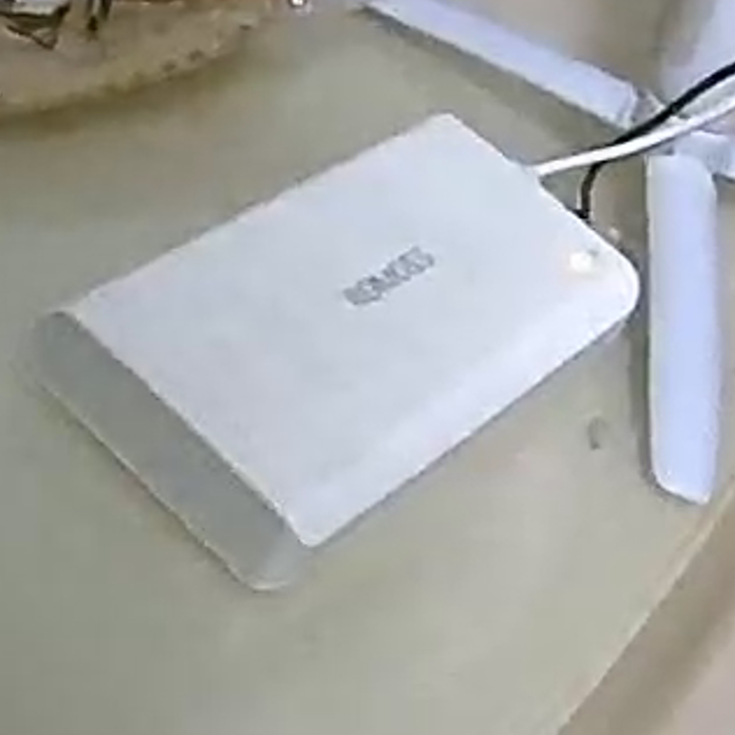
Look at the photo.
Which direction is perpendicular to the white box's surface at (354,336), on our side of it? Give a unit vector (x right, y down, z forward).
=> x=0.36, y=-0.69, z=-0.63
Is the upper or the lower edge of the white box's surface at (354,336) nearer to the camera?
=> Lower.
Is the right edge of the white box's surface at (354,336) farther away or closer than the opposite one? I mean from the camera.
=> Farther away.
